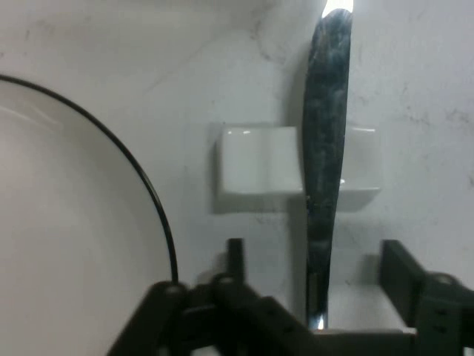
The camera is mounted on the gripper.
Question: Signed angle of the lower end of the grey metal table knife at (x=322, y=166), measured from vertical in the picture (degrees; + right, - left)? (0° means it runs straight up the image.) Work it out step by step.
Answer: Ends: lower (x=317, y=329); upper (x=329, y=0)
Result: -2

